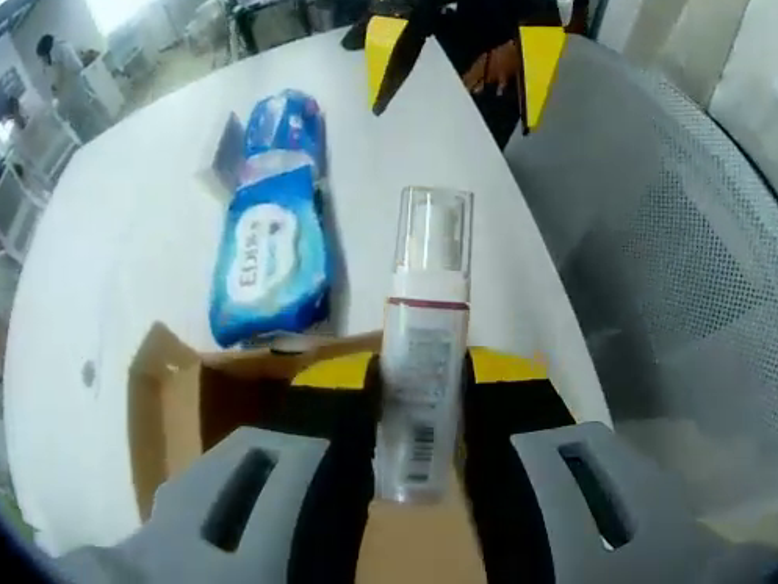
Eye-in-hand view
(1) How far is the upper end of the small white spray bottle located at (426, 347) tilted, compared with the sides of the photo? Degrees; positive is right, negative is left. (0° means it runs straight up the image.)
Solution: 5
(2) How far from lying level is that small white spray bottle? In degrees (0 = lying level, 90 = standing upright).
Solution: 12 degrees
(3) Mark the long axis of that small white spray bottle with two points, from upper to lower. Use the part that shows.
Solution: (438, 188) and (410, 502)
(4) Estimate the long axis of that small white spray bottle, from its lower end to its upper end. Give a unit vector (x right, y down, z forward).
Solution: (0.12, -0.98, 0.15)
